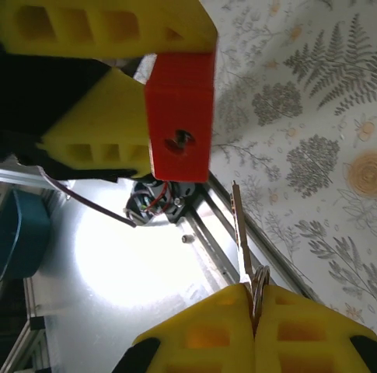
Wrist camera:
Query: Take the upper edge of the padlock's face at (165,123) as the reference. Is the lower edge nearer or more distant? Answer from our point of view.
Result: More distant
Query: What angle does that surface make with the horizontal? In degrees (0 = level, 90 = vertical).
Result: 69°
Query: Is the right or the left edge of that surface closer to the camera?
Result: Right
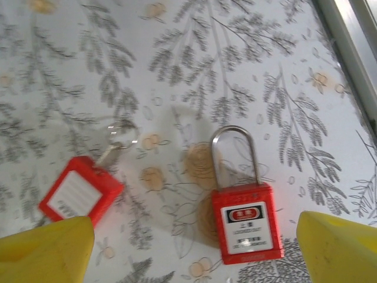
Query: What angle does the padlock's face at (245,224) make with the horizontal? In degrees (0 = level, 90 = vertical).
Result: 1°
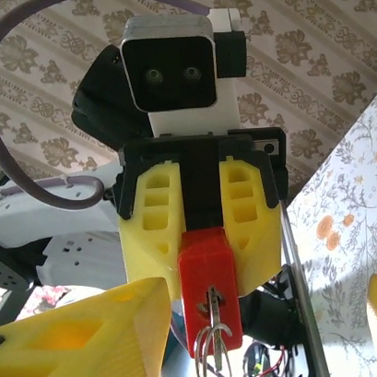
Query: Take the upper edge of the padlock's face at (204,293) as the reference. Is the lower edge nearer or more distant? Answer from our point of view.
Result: More distant
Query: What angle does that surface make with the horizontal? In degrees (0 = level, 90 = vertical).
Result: 82°
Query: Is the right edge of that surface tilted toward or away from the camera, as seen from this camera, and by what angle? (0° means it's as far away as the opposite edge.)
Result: 0°
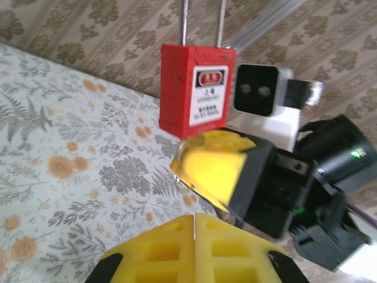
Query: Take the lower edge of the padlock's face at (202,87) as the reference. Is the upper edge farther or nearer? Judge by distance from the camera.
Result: Nearer
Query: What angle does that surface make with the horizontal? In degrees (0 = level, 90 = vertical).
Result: 55°
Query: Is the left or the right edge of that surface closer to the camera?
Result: Left
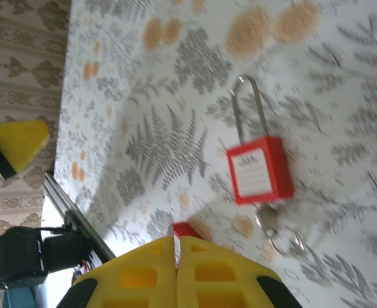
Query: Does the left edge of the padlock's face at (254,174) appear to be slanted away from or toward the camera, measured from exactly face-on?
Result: Away
